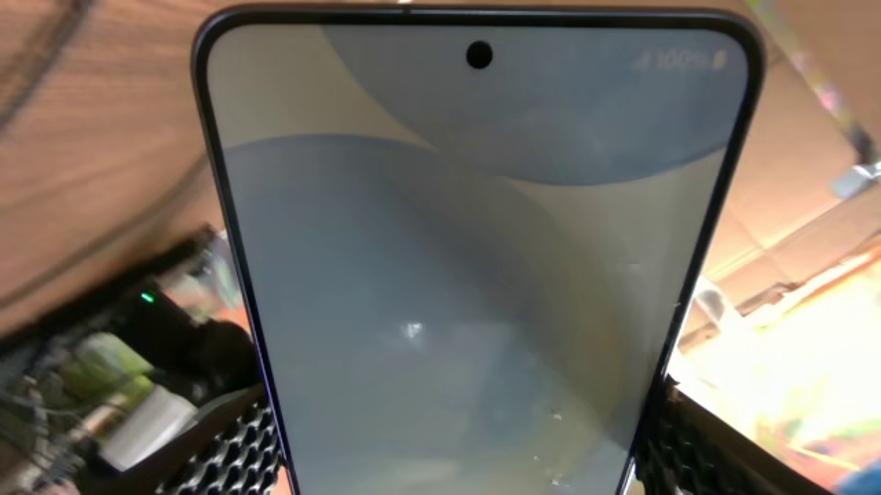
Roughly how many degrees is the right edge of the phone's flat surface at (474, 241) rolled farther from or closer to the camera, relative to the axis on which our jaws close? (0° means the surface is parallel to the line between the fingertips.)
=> closer to the camera by 1°
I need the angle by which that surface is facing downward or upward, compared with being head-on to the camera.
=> downward by 25°
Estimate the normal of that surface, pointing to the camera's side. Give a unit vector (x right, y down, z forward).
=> x=-0.02, y=0.43, z=-0.90
